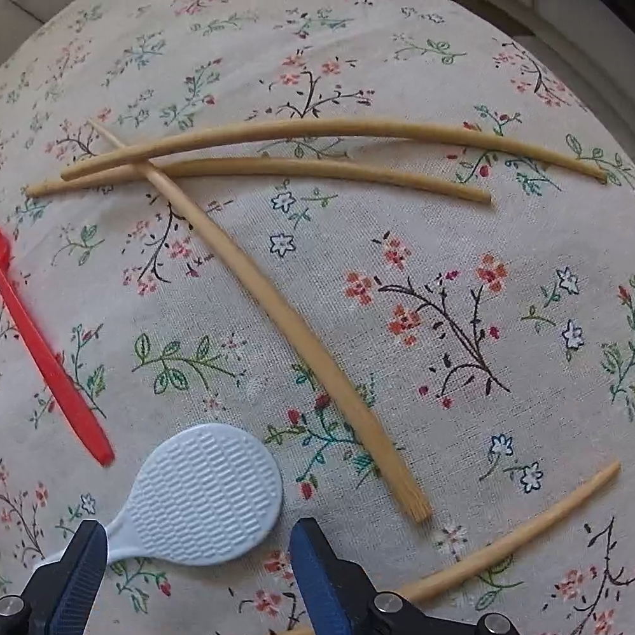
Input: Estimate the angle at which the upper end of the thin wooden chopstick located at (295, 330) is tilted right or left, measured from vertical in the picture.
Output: left by 39 degrees
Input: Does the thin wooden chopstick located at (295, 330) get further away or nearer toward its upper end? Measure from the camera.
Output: further away
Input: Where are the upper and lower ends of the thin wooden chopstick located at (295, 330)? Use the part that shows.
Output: (140, 162) and (425, 520)
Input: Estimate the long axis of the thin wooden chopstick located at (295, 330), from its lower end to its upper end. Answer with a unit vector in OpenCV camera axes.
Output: (-0.60, -0.74, 0.30)
